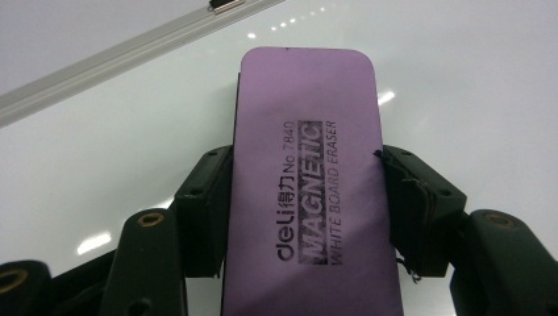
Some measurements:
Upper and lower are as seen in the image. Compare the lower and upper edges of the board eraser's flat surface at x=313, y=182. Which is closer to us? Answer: The lower edge
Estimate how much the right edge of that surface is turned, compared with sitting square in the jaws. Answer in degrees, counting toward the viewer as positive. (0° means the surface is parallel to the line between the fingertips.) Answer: -2
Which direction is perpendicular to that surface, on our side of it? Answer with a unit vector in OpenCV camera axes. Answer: (0.04, -0.35, -0.94)
